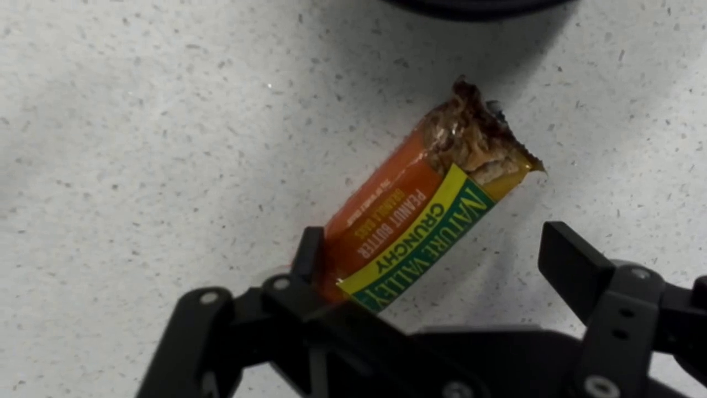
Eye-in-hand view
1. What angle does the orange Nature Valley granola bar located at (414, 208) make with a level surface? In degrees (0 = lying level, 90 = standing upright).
0°
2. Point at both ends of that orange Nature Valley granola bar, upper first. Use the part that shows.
(505, 112) and (328, 300)
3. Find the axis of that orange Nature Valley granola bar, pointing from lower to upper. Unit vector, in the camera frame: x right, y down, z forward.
[0.65, -0.73, -0.20]
